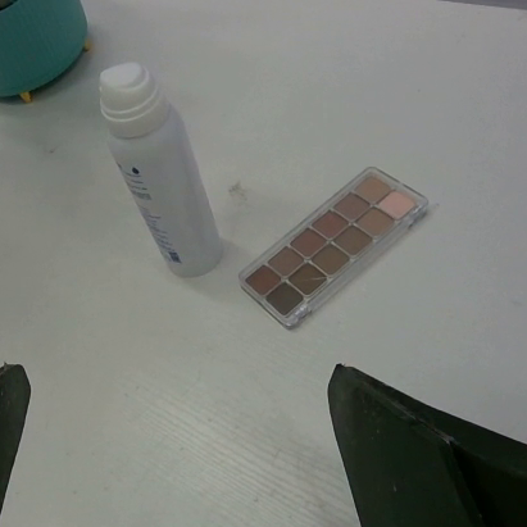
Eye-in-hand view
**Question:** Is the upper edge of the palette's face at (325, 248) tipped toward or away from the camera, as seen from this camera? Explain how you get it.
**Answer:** Normal (right, down, forward): x=-0.10, y=-0.55, z=-0.83
Result: Away

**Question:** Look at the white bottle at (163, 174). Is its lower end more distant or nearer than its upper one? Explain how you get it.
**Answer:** Ends: lower (205, 273); upper (116, 65)
Axis, upper to lower (right, down, forward): x=0.15, y=0.58, z=0.80
Result: More distant

